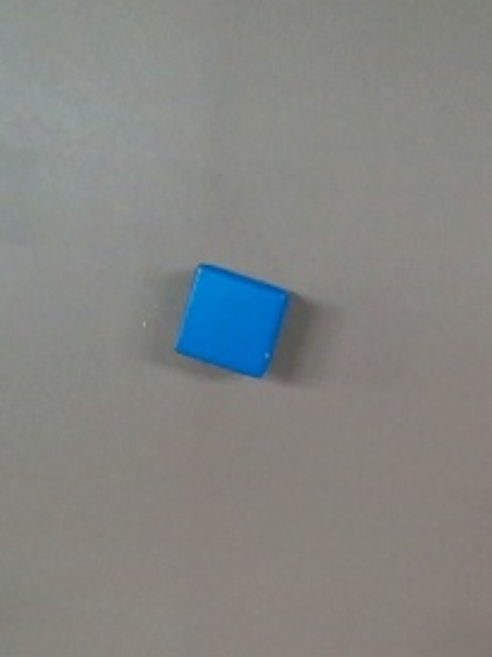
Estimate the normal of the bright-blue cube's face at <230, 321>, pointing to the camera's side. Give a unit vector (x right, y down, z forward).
x=-0.14, y=0.05, z=-0.99

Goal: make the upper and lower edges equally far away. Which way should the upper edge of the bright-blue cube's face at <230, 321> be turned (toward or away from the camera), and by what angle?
Turn it 3 degrees away from the camera.

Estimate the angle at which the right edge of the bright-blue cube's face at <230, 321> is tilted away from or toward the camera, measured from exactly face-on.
9 degrees toward the camera.

